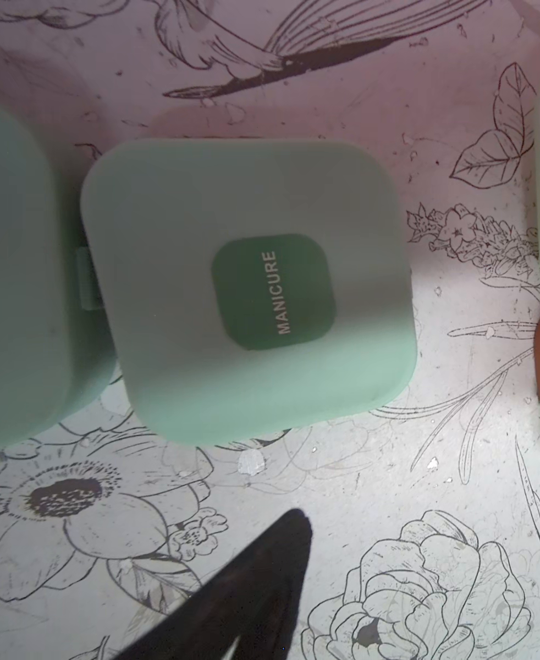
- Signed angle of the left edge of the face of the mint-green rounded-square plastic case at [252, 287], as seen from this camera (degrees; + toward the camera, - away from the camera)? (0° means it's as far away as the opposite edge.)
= -11
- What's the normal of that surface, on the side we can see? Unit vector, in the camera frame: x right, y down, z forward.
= x=-0.16, y=0.15, z=-0.98
